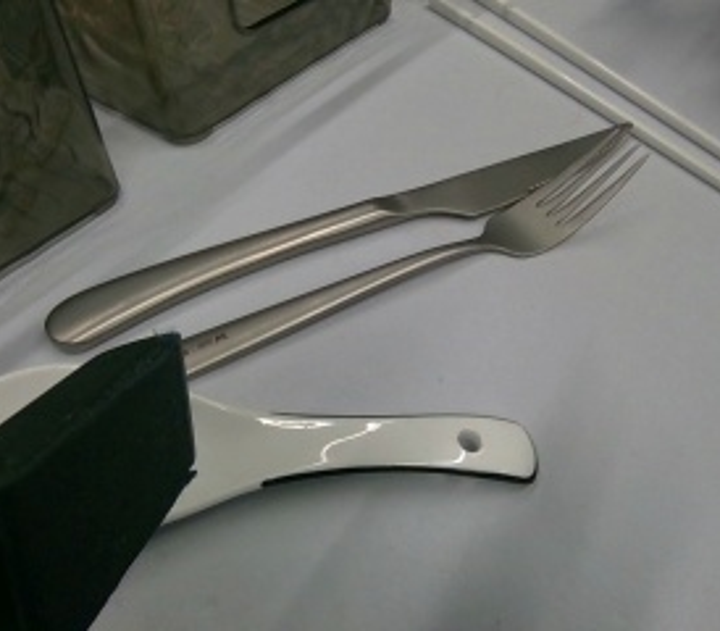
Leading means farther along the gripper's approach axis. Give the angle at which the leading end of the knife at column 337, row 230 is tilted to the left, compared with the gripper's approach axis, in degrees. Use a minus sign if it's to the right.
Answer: -63
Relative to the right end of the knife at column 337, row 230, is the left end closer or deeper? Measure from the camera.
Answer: closer
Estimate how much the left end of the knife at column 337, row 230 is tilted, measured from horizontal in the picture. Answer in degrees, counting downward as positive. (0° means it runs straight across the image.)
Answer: 17
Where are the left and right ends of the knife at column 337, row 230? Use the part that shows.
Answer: column 42, row 320 and column 609, row 147
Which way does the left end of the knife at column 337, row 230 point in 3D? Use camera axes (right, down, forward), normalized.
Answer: (-0.90, 0.33, -0.27)
